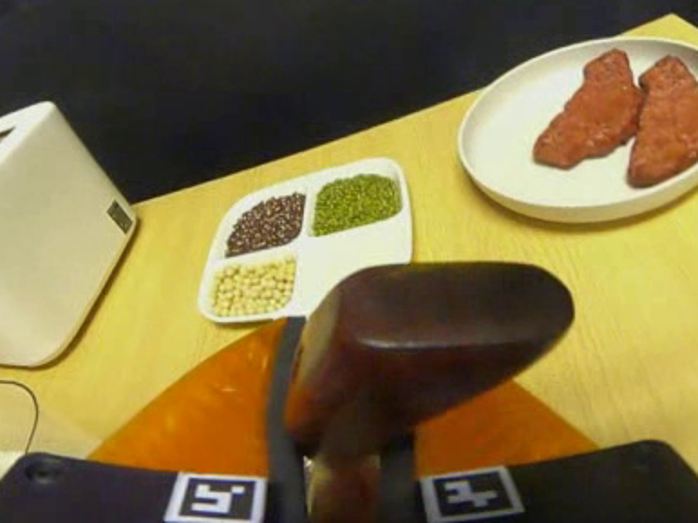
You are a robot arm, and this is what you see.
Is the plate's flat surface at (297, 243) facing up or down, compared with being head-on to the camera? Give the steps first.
Normal (right, down, forward): [-0.41, -0.63, -0.66]
Result: up
